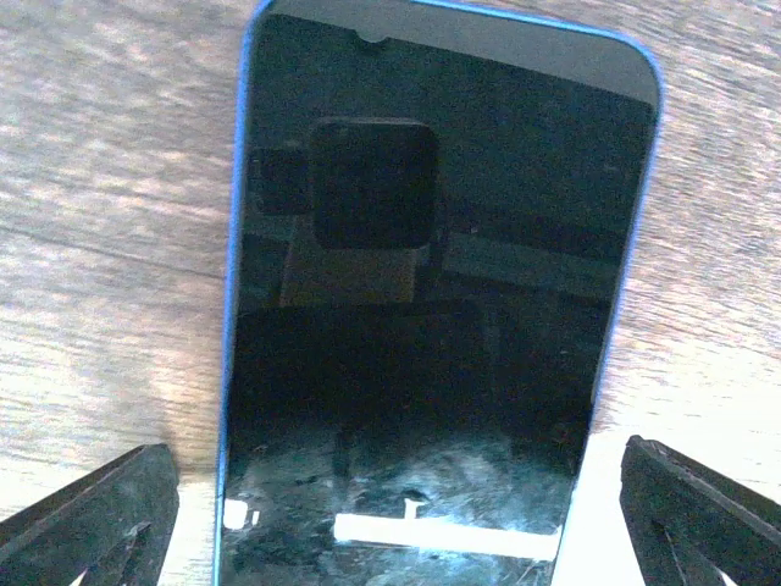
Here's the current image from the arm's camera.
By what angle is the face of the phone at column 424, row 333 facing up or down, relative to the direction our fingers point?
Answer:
11° up.
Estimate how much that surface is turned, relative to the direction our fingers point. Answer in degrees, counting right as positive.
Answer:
4
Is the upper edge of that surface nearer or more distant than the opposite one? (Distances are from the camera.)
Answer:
Nearer.
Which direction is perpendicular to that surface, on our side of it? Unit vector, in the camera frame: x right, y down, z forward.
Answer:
(0.06, 0.22, -0.97)
